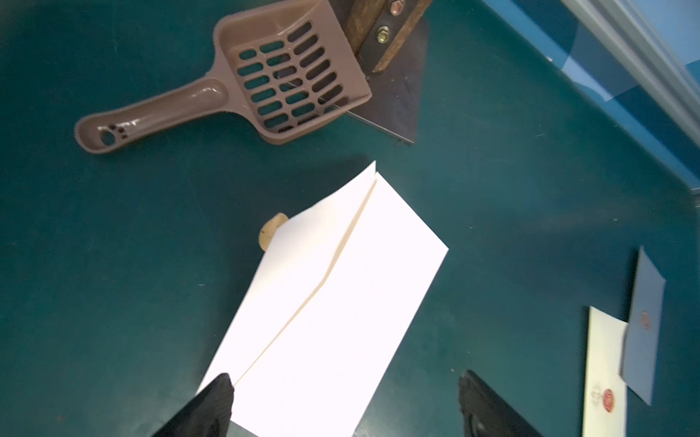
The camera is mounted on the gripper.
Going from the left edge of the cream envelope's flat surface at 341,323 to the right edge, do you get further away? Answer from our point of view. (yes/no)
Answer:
yes
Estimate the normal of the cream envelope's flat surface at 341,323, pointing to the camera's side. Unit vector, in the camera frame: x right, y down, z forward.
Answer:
(0.41, -0.13, -0.90)
